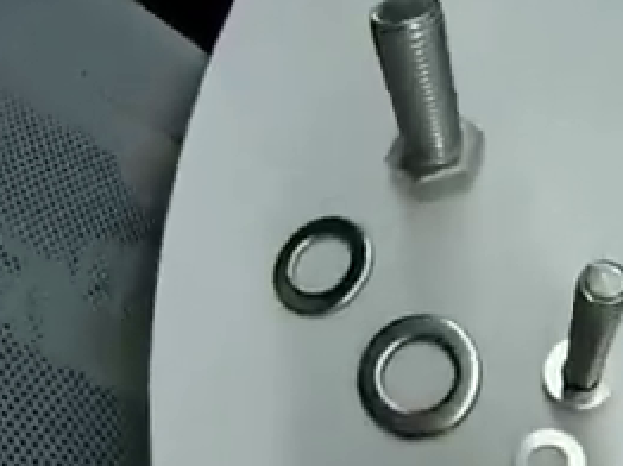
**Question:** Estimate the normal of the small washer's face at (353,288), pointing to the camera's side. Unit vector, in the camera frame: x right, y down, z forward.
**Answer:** [-0.41, -0.51, -0.76]

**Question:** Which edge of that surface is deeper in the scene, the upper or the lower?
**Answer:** upper

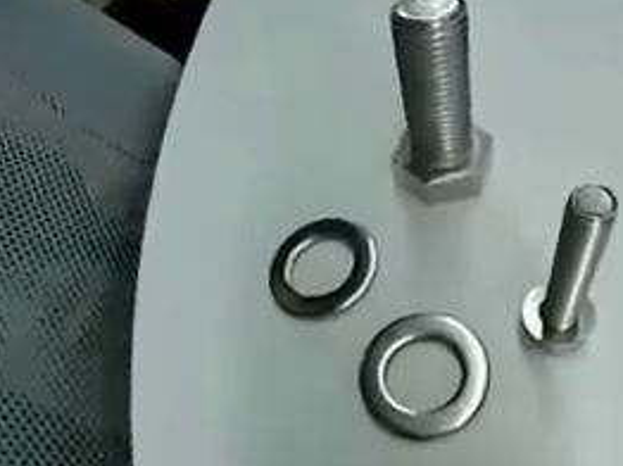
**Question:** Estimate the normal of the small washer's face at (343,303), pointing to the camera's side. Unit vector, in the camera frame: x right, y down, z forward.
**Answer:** [-0.32, -0.55, -0.77]

